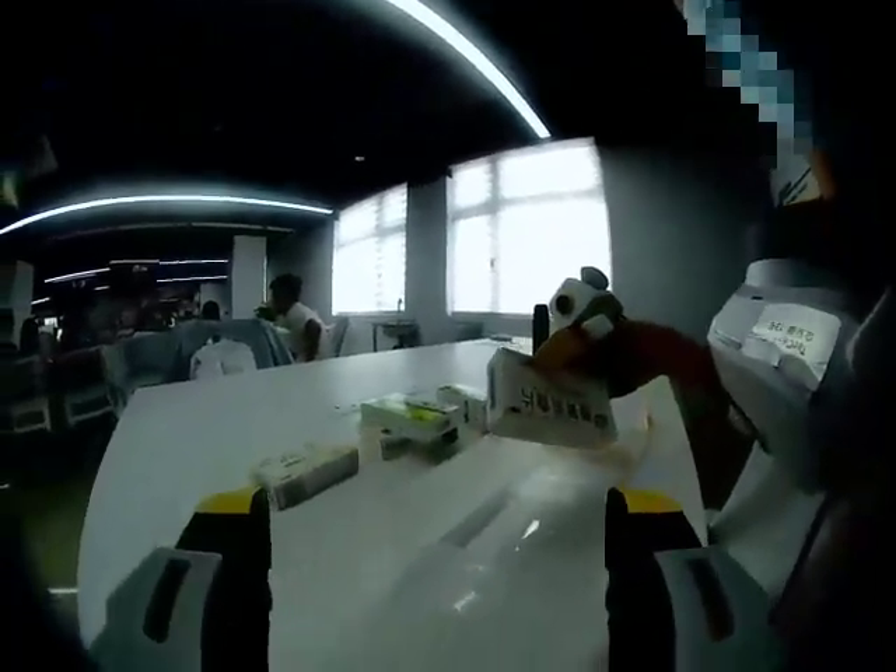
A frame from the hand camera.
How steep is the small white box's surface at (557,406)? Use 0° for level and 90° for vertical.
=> 52 degrees
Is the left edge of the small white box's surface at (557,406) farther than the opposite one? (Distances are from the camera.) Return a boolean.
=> False
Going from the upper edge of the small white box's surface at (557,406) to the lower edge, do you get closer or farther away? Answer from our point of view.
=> Closer
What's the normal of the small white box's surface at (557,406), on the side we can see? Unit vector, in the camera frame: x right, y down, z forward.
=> (0.35, -0.54, -0.76)
